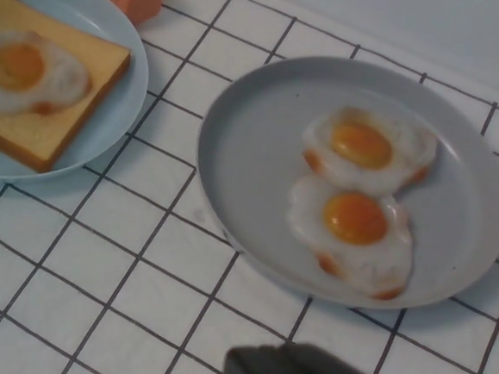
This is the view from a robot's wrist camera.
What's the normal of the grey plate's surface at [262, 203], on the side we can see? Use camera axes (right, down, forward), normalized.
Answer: [0.20, -0.56, -0.80]
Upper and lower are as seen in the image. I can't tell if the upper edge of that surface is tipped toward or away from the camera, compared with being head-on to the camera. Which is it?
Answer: Away.
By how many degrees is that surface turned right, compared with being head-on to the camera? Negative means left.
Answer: 15
